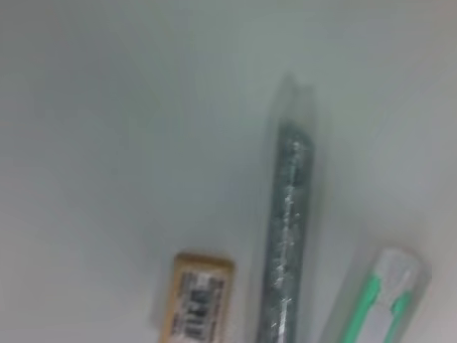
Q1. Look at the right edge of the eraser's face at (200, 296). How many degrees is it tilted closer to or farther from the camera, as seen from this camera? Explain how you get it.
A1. Normal (right, down, forward): [-0.08, 0.02, -1.00]
Result: 7 deg closer to the camera

